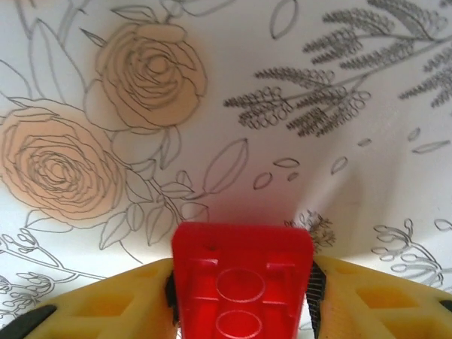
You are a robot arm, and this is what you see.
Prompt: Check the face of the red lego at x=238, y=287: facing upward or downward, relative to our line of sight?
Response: downward

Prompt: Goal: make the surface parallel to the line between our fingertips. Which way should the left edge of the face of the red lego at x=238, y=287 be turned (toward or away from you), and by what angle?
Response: turn it toward me by 2 deg

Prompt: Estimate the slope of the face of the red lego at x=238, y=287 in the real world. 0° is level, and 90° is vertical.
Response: 7 deg

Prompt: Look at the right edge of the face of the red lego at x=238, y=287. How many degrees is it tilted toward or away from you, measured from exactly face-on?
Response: toward me by 4 deg

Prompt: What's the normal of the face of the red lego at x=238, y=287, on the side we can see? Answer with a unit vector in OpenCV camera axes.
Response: [-0.09, 0.39, -0.92]

